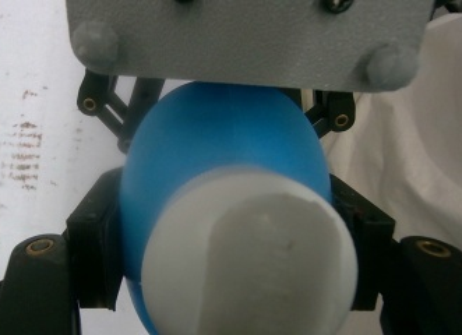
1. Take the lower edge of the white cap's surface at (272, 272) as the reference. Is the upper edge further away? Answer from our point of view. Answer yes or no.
No.
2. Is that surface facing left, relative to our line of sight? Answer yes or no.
No.
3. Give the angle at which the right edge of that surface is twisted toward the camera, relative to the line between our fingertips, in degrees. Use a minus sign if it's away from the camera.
-1
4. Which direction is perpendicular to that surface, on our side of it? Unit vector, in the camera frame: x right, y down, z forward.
(0.17, 0.08, -0.98)
